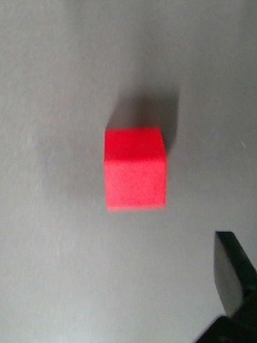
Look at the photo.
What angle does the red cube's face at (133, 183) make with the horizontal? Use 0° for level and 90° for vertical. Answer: 5 degrees
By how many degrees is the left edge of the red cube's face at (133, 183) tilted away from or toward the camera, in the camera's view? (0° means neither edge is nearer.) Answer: 3 degrees toward the camera
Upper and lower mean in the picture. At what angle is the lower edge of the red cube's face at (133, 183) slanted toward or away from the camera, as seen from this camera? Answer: 33 degrees away from the camera
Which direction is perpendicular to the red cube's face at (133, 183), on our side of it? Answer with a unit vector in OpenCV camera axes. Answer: (0.03, 0.52, -0.85)
